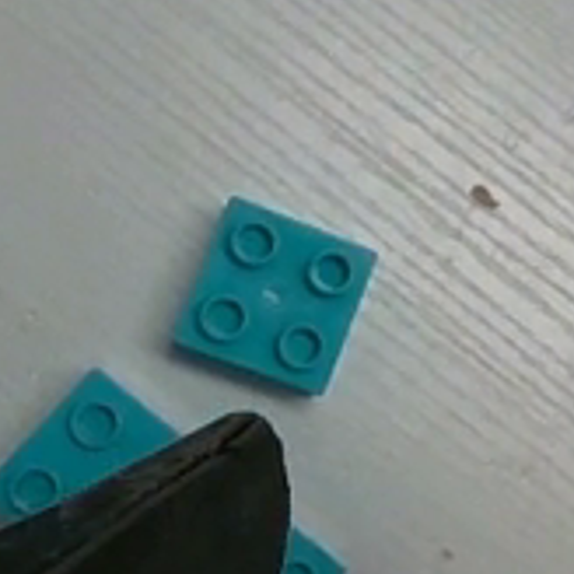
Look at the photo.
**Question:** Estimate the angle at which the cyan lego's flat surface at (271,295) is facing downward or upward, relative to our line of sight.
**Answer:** Up by 3°

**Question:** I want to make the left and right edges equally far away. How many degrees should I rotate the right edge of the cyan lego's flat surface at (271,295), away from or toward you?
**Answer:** Turn it toward me by 3°

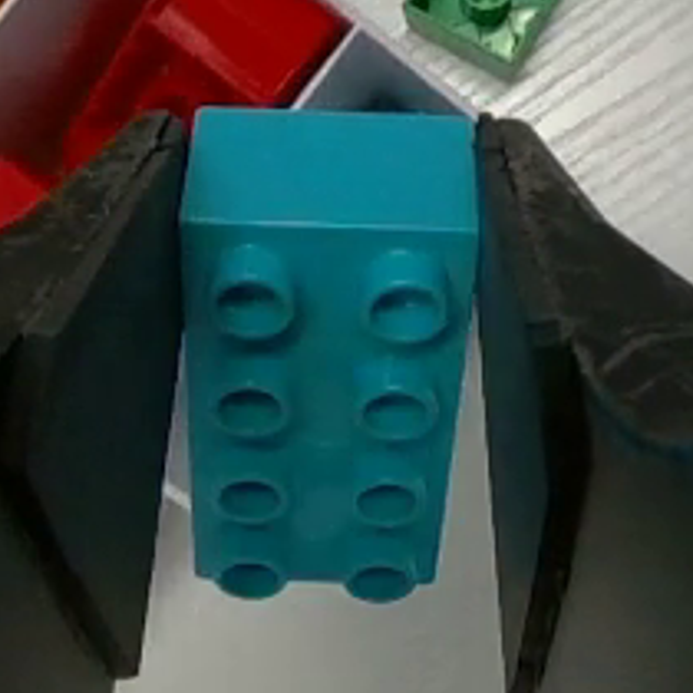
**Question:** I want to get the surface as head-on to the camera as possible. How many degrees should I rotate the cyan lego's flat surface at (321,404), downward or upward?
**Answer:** Turn it up by 49°

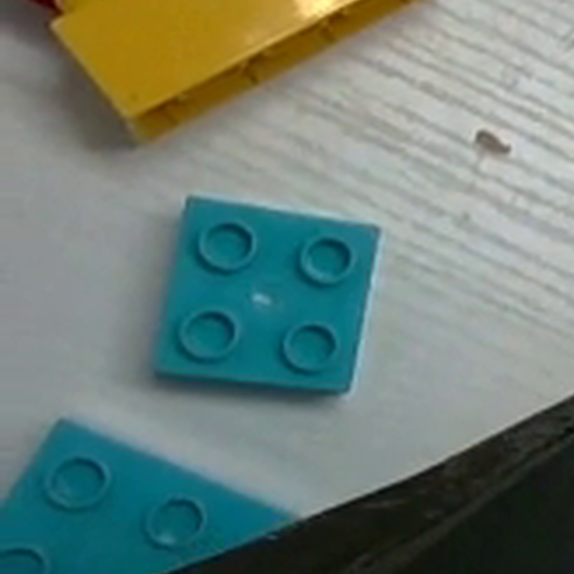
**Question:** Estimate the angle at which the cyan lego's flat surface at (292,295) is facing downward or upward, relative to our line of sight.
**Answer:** Up by 2°

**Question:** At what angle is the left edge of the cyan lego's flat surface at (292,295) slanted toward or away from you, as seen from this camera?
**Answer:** Toward by 1°

